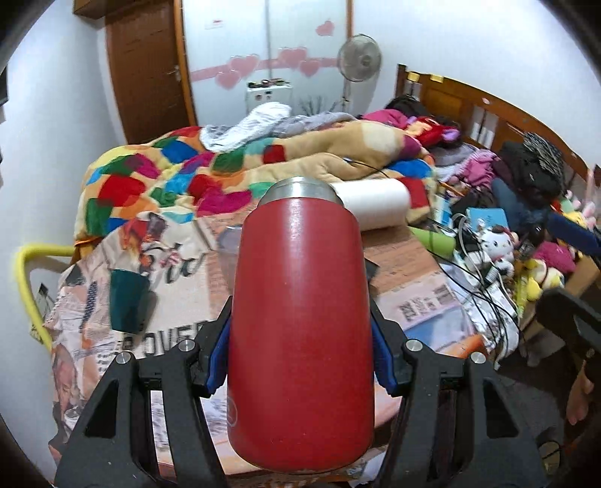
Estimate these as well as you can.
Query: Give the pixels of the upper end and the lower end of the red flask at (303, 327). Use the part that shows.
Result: (307, 177) and (297, 473)
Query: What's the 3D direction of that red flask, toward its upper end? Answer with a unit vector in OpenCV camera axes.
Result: (0.04, -0.88, 0.48)
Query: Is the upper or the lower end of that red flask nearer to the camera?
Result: The lower end
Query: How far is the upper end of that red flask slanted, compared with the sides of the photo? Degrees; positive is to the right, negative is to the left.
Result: 2
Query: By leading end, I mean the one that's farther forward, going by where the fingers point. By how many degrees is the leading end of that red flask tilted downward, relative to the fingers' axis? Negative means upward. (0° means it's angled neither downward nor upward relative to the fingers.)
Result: -45
